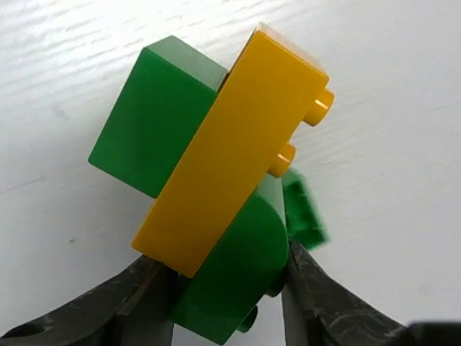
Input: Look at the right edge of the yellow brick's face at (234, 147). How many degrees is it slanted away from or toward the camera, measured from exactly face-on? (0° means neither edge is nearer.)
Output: toward by 1°
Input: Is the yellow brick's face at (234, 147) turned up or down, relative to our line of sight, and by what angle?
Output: down by 18°
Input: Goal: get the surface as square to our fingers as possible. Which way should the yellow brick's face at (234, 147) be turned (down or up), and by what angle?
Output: turn it down by 26°
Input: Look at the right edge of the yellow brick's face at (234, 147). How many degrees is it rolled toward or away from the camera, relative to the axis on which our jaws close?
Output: away by 1°
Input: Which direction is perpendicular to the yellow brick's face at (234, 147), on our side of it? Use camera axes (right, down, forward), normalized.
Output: x=-0.02, y=0.37, z=-0.93
